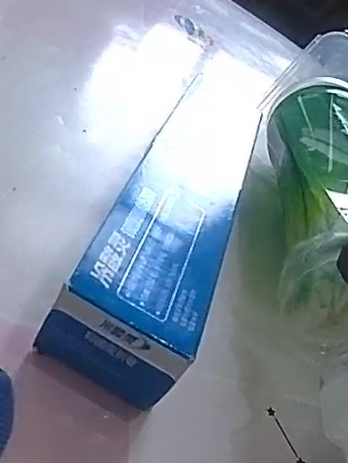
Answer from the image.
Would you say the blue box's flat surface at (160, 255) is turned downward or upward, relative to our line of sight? Upward
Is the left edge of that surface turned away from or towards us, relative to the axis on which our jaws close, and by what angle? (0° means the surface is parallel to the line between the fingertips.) 28° towards us
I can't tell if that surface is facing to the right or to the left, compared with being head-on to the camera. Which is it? To the right
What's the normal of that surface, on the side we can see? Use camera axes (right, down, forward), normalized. x=0.48, y=-0.66, z=-0.58
